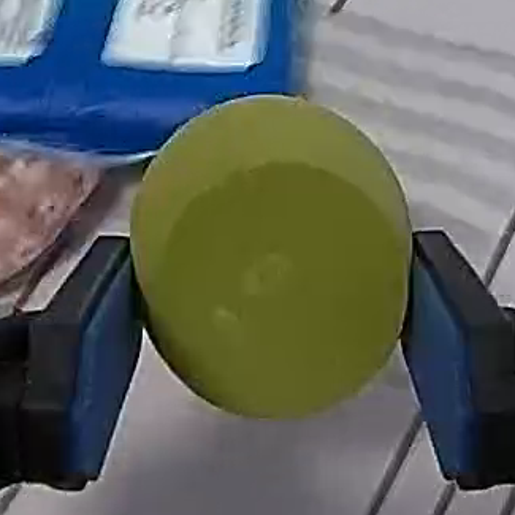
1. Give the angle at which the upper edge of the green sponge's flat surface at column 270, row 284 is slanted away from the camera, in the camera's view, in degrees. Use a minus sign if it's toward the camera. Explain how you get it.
Normal (right, down, forward): x=-0.01, y=0.29, z=-0.96
Result: -18
